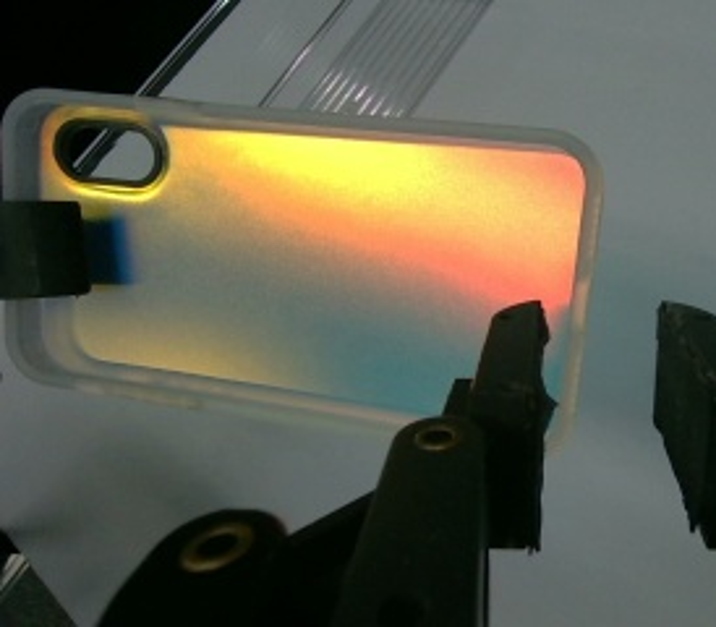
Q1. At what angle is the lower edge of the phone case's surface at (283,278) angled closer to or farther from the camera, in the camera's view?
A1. 8° farther from the camera

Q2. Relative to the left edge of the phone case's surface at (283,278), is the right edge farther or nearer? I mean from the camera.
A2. nearer

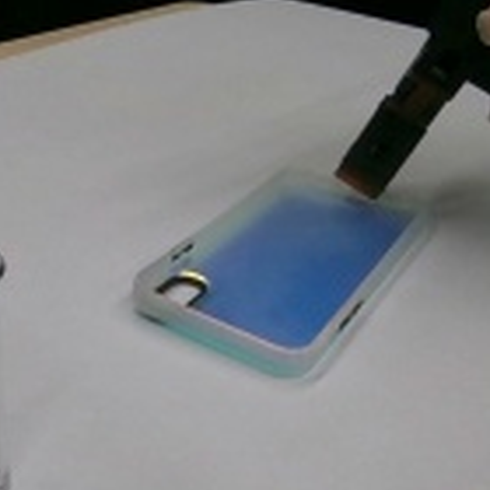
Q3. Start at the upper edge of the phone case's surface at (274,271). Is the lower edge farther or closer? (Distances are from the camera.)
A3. closer

